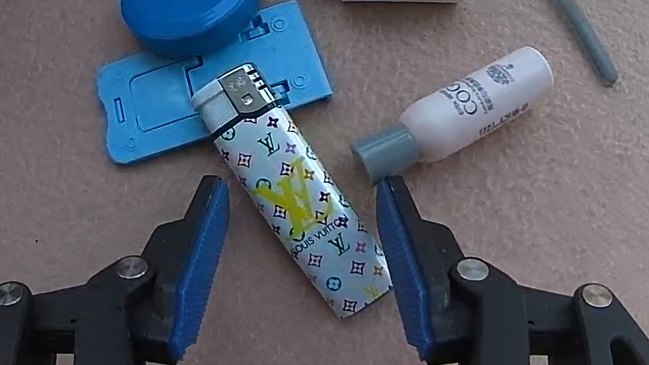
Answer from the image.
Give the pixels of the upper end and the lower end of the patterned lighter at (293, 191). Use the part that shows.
(217, 77) and (373, 301)

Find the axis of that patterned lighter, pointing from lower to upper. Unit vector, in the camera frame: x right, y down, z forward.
x=-0.57, y=-0.82, z=-0.06

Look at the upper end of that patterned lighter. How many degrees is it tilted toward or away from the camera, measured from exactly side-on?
toward the camera by 2°

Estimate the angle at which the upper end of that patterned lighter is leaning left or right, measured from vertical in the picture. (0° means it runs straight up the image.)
left by 35°

